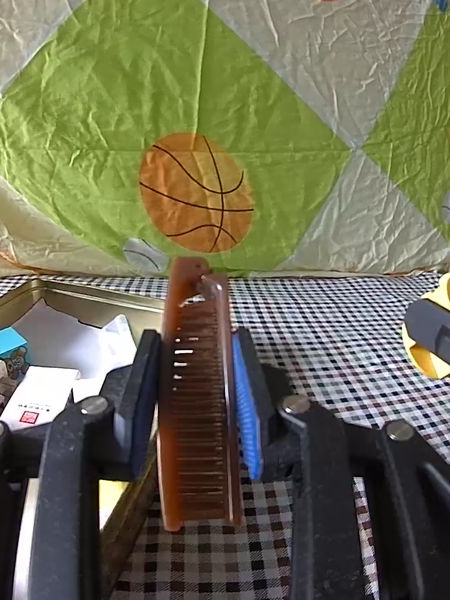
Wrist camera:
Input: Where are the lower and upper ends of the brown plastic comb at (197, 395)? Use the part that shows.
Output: (200, 531) and (194, 257)
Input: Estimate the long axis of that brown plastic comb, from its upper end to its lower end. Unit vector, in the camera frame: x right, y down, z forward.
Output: x=0.06, y=0.90, z=-0.43
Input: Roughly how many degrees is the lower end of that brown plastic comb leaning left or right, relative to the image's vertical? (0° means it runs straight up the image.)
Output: right by 1°
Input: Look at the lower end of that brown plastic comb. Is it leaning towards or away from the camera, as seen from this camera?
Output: towards the camera
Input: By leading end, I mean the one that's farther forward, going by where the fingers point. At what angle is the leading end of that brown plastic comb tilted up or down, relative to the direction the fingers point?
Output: up by 41°
